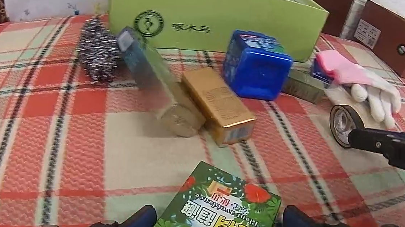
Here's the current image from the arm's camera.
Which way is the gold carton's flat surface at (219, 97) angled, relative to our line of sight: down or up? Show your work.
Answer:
Normal (right, down, forward): x=0.12, y=-0.74, z=-0.67
Result: Up.
